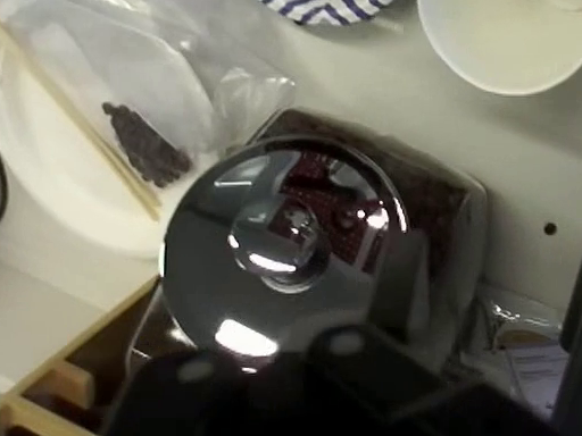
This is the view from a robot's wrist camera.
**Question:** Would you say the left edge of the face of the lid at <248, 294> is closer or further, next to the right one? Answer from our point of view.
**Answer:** further

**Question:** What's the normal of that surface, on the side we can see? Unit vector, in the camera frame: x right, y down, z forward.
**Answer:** (-0.11, -0.14, -0.98)

